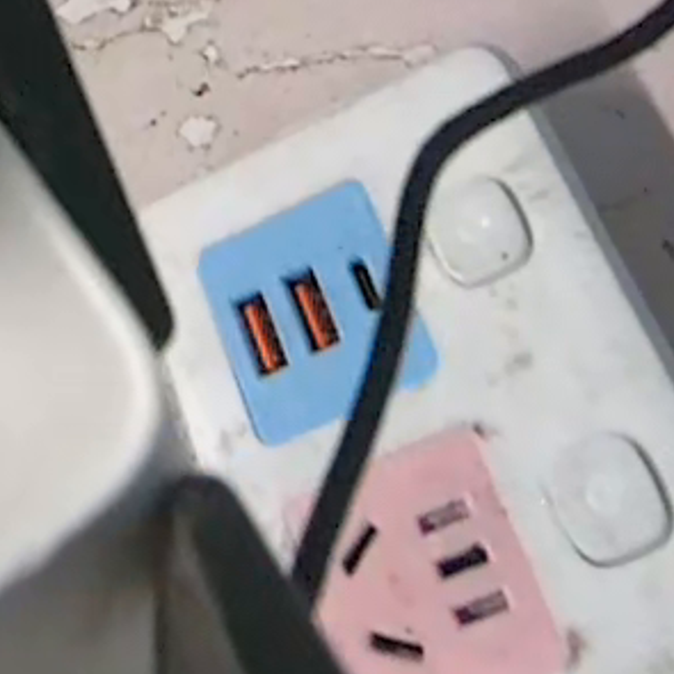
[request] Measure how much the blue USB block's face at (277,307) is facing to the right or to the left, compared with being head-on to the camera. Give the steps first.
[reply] Normal (right, down, forward): (-0.28, -0.24, -0.93)
Result: 19 deg to the left
